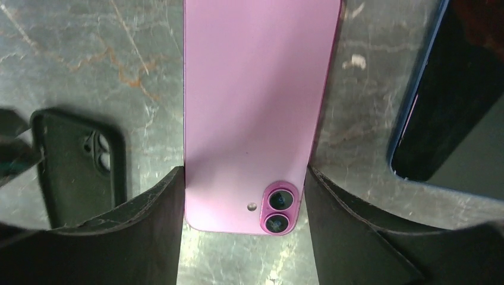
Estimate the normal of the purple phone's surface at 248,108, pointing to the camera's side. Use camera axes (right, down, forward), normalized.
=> [0.01, 0.33, -0.94]
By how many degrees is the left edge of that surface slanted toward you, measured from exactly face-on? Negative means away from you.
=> 0
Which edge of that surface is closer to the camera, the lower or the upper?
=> Upper.
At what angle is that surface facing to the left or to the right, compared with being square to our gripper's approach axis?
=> 0°.
